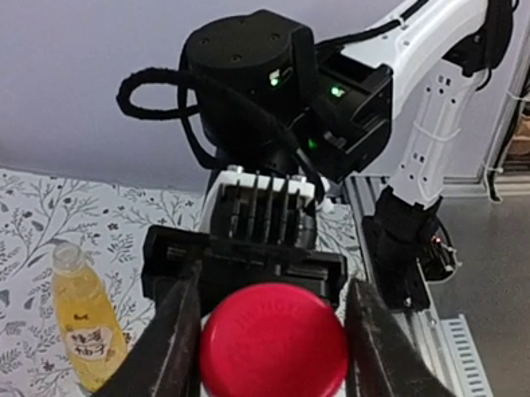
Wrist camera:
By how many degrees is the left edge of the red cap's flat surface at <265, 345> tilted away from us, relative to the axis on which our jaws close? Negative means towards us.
-3

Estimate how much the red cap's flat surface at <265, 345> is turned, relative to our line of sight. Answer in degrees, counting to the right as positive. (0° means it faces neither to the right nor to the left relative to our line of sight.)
2

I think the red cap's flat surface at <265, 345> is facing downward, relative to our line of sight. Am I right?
No.

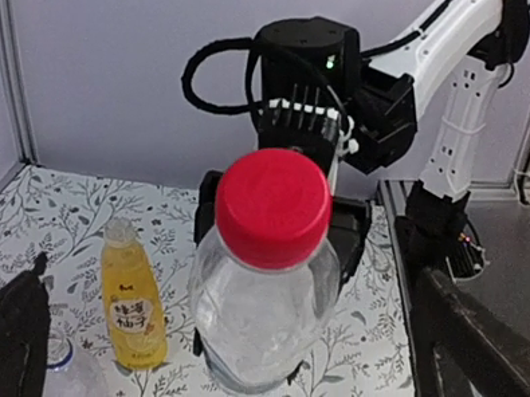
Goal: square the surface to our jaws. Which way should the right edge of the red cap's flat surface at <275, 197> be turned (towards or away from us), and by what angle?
Turn it away from us by 8 deg.

